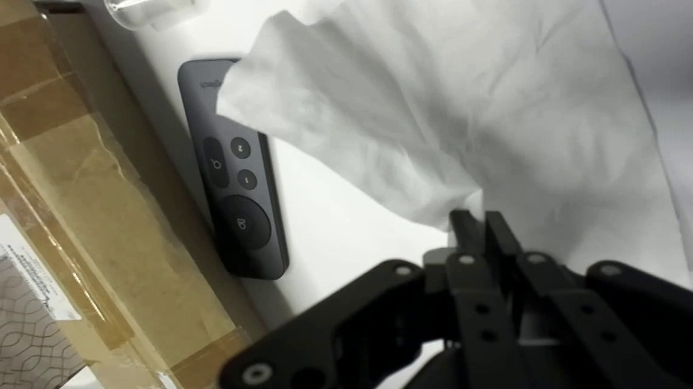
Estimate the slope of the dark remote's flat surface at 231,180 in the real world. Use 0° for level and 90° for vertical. 1°
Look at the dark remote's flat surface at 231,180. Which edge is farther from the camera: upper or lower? Lower
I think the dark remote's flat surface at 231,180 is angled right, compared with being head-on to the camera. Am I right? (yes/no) No
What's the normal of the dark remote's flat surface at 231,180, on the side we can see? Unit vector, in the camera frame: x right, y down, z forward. (-0.34, 0.38, -0.86)
